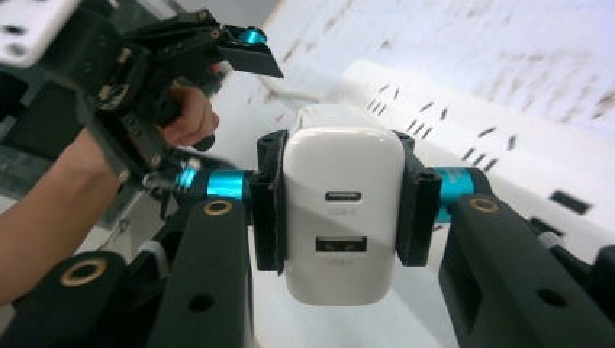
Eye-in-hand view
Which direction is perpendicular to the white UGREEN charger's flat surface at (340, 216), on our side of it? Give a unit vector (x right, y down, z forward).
[-0.02, 0.28, -0.96]
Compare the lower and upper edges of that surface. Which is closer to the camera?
the upper edge
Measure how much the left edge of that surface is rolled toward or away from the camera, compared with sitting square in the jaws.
2° away from the camera
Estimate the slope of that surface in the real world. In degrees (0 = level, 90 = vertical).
61°
